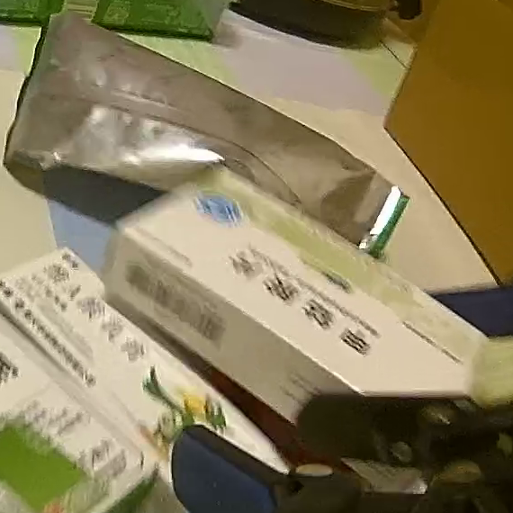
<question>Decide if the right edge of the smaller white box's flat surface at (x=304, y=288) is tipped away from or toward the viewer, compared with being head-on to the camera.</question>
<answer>Away</answer>
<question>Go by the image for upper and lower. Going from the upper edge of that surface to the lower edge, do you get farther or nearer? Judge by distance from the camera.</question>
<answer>Nearer</answer>
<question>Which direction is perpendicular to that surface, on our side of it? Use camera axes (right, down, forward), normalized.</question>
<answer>[0.30, -0.79, -0.54]</answer>
